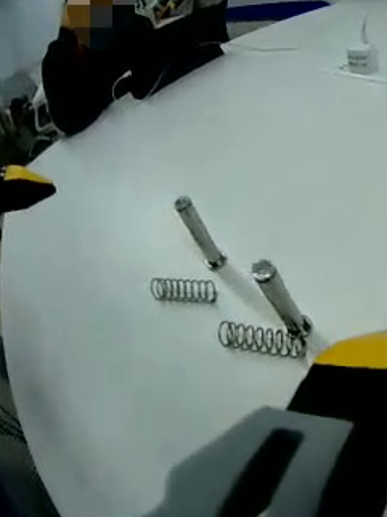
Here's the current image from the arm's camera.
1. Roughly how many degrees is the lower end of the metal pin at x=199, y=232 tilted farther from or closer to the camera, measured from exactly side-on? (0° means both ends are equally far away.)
37° farther.
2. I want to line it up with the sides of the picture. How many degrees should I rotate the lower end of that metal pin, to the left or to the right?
Turn it 30° left.
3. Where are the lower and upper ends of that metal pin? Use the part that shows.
x=220, y=267 and x=180, y=197
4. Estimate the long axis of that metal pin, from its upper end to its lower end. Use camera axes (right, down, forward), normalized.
[0.44, 0.63, 0.64]
